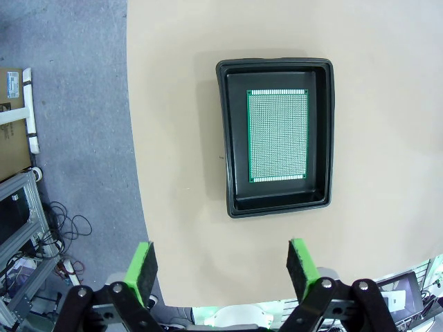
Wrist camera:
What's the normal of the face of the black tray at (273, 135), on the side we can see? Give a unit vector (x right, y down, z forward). [0.04, 0.29, -0.96]
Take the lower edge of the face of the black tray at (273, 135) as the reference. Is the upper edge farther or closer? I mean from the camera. Closer.
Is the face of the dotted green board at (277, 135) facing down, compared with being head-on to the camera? Yes.
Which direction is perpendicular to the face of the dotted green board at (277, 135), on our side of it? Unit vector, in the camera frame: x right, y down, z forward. [0.04, 0.29, -0.96]
